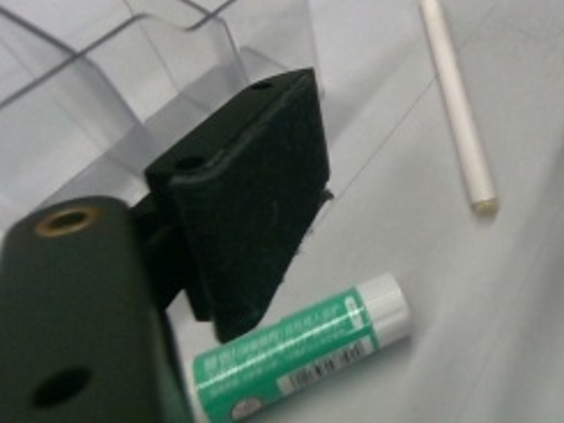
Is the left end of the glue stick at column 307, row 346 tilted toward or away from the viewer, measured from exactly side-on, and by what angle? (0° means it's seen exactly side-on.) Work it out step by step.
Ends: left column 190, row 399; right column 405, row 301
Axis, right to left (right, down, forward): [-0.94, 0.34, 0.02]
Result: 3 degrees away
